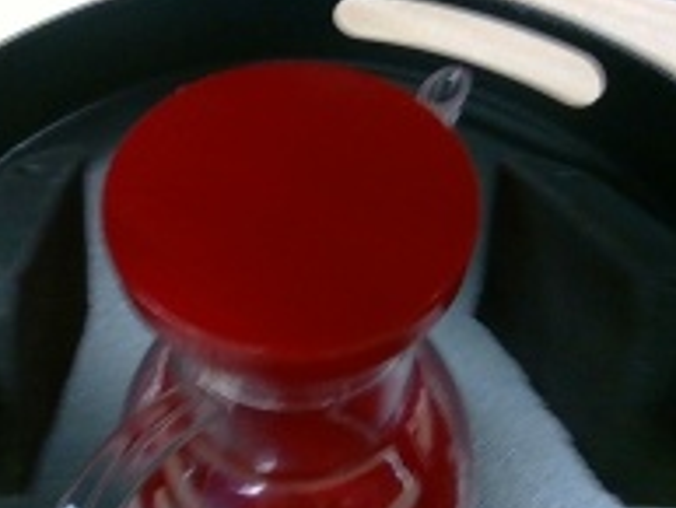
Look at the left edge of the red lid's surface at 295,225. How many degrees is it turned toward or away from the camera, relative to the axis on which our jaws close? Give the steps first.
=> Normal (right, down, forward): [0.06, -0.53, -0.85]
Line between the fingertips: [0.99, -0.01, 0.16]
Result: away from the camera by 4°
